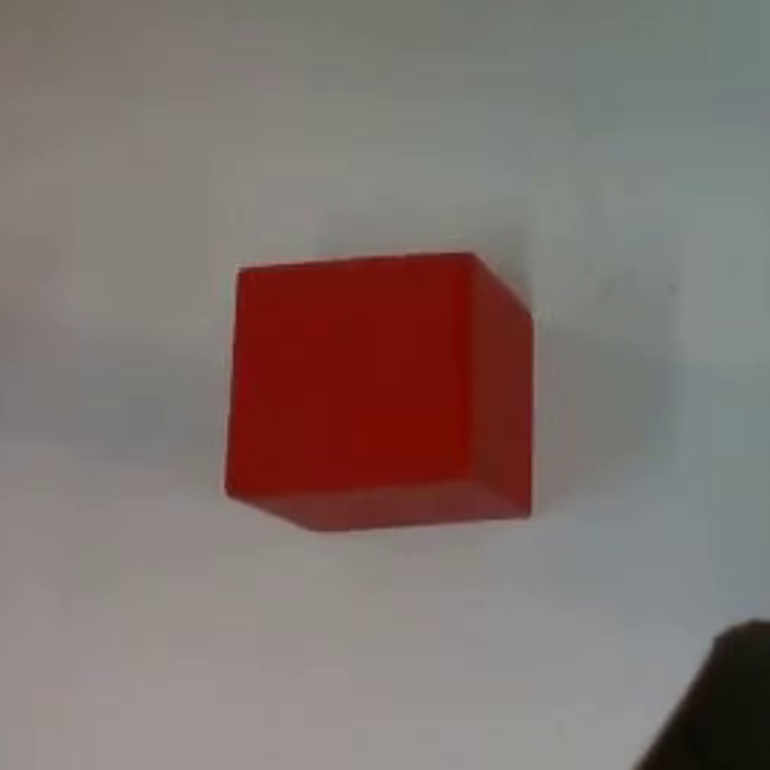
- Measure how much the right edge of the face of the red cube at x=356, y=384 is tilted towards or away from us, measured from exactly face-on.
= Towards by 19°.
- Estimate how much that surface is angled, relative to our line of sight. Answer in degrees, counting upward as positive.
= 17
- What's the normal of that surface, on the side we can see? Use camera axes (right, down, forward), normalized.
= (-0.30, -0.27, -0.91)
